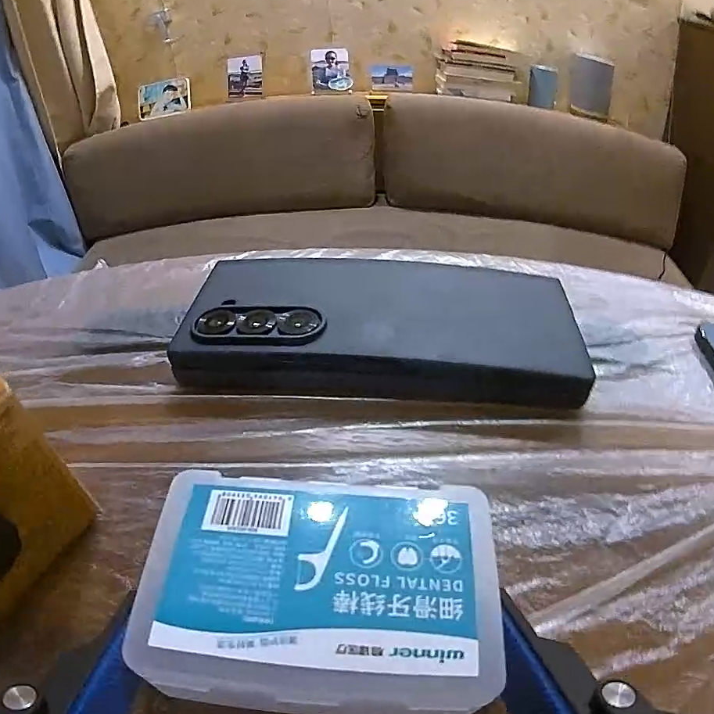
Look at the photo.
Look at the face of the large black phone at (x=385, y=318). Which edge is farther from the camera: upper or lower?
Upper.

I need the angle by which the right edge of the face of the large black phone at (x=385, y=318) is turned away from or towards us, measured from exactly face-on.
3 deg away.

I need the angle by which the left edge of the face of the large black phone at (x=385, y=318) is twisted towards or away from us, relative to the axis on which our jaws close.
4 deg away.

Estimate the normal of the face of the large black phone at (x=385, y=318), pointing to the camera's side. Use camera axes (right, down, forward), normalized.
(-0.01, -0.74, -0.67)

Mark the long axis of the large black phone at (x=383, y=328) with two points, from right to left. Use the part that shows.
(x=596, y=352) and (x=168, y=326)

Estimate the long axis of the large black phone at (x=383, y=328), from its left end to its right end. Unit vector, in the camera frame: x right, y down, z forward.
(1.00, 0.05, -0.07)

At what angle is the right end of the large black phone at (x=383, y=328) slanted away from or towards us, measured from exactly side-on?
1 deg towards.

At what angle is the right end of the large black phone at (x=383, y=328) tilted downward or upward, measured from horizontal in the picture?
3 deg down.

